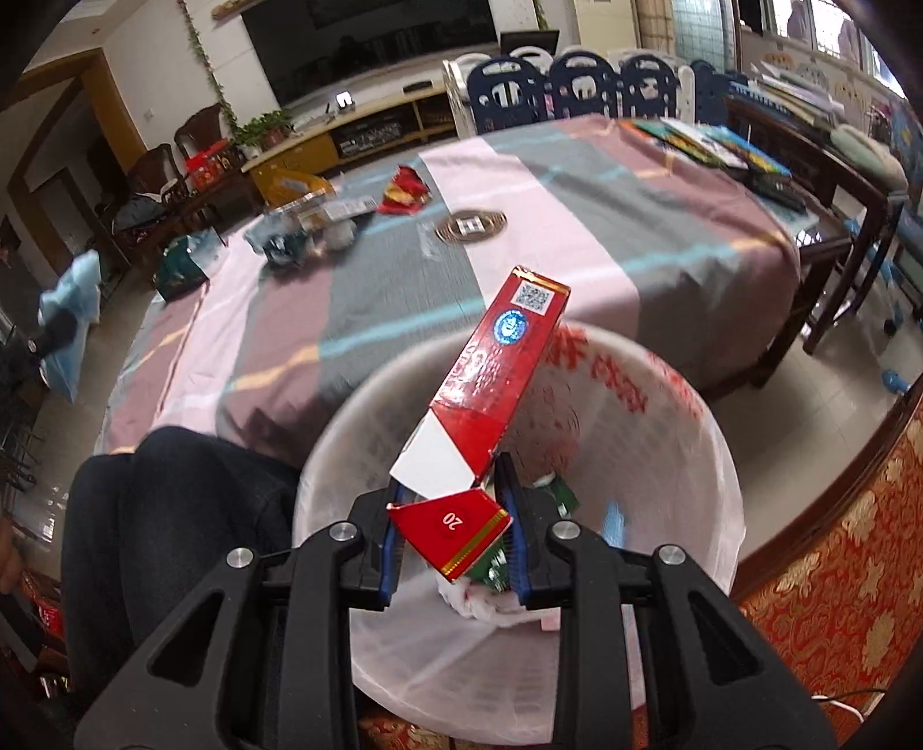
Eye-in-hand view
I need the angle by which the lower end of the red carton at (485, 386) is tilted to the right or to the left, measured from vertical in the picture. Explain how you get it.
Ends: lower (420, 496); upper (548, 275)
Result: left by 30 deg
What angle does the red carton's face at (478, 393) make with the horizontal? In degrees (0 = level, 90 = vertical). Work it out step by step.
Normal (right, down, forward): x=-0.13, y=-0.52, z=-0.85
Up: x=-0.21, y=-0.57, z=-0.79
Result: 6 deg
